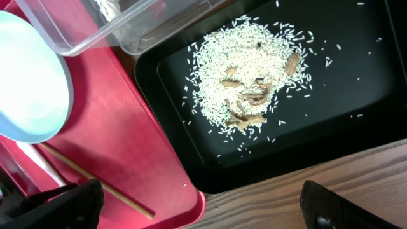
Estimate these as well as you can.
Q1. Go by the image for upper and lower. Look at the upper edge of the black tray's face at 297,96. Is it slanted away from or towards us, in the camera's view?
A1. Towards us.

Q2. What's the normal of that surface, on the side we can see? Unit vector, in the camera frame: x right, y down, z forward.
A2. [-0.18, 0.29, -0.94]

